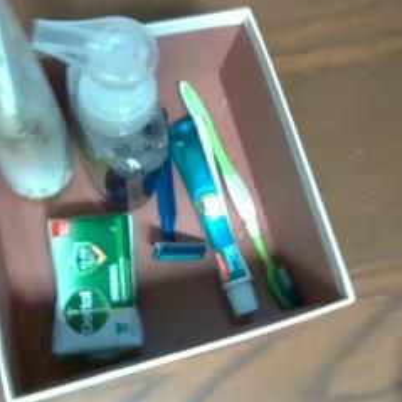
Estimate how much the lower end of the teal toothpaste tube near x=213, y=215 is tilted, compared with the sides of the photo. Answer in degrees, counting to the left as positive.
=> -20
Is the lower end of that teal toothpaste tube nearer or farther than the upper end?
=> Nearer.
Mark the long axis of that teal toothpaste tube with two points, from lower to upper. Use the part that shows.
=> x=248, y=313 and x=179, y=120
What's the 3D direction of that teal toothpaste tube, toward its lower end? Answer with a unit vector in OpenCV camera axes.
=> x=0.33, y=0.93, z=-0.19
